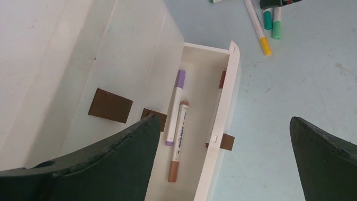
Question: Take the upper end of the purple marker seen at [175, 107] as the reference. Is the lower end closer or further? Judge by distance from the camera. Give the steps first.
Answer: Ends: lower [168, 145]; upper [182, 70]
Axis, upper to lower (right, down, forward): (-0.18, 0.97, -0.20)
Result: Closer.

